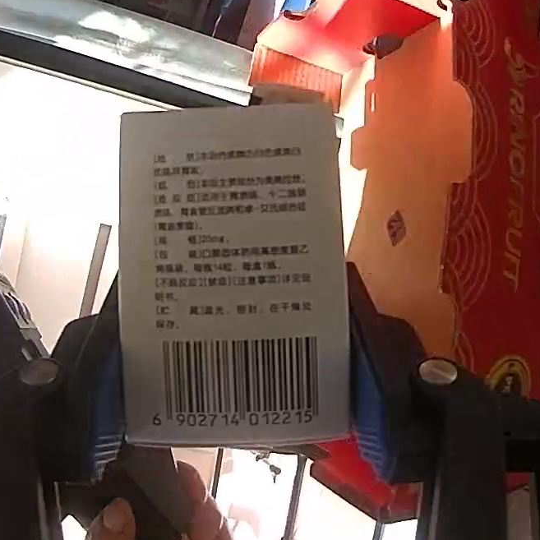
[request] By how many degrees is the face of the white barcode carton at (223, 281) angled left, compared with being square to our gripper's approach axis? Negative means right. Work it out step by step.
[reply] Normal (right, down, forward): (0.03, 0.00, -1.00)
Fingers: (-0.06, -0.48, 0.87)
Result: 2
